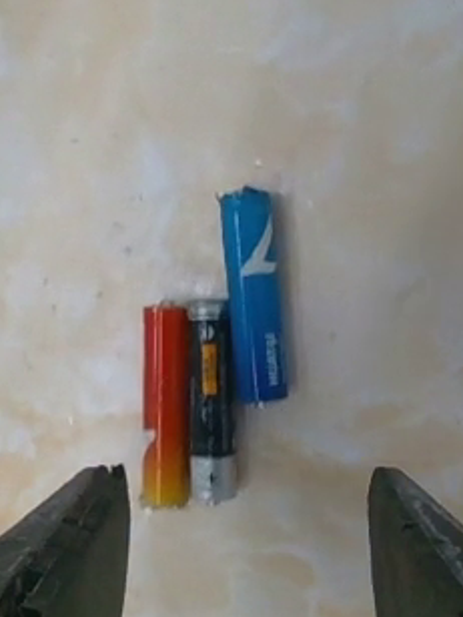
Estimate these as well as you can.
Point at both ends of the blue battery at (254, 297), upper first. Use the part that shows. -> (243, 187) and (265, 404)
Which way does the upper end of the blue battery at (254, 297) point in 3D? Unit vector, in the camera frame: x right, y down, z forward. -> x=-0.10, y=-0.99, z=-0.02
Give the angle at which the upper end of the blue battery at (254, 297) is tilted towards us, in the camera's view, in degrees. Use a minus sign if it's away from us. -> 1
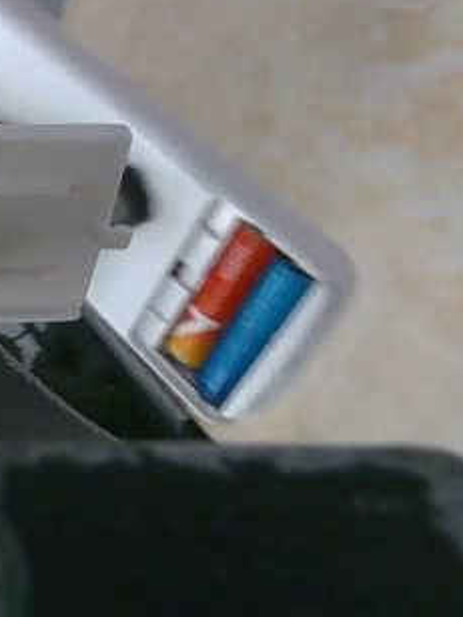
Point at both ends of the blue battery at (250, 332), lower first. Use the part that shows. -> (203, 398) and (298, 266)
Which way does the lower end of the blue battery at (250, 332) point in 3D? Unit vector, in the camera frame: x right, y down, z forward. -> x=-0.47, y=0.70, z=0.53
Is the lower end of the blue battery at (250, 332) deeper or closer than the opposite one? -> deeper
